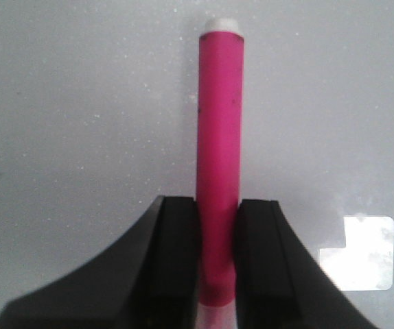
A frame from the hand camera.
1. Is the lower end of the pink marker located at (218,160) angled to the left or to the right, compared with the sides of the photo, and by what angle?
1° to the left.
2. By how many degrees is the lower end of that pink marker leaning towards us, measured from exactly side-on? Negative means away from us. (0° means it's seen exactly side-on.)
-8
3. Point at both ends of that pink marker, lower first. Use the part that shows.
(215,306) and (221,18)
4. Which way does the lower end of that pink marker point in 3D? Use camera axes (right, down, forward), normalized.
[-0.01, 0.99, 0.13]
